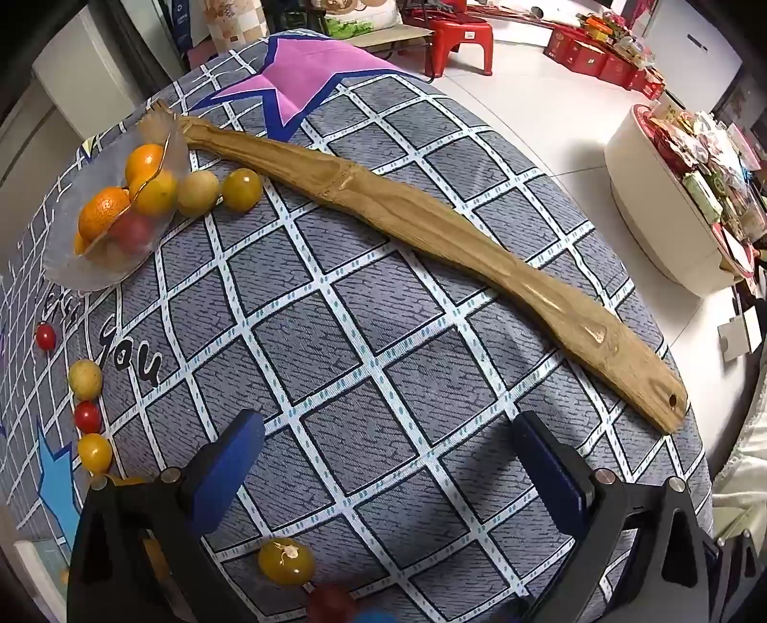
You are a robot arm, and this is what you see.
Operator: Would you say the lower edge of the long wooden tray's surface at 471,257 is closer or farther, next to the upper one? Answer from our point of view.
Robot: Closer
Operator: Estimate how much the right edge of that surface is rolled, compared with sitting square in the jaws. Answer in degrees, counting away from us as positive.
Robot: -1
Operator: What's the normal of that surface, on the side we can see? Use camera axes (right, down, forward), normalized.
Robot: (-0.02, -0.30, -0.95)
